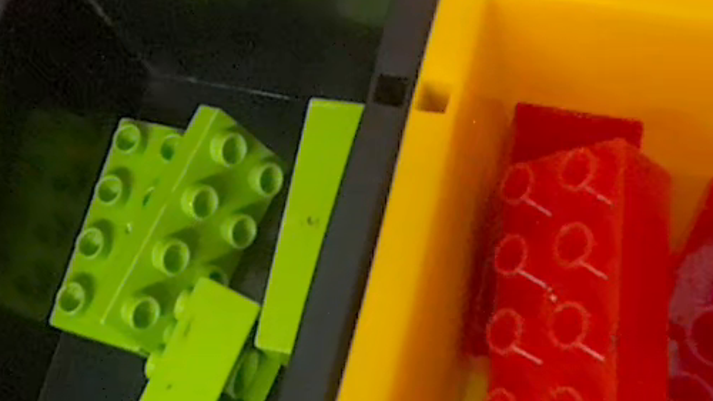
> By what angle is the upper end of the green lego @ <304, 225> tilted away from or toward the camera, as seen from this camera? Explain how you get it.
Ends: upper <338, 98>; lower <269, 354>
Axis, lower to upper (right, down, forward): x=0.26, y=-0.93, z=0.26
Result: away by 13 degrees
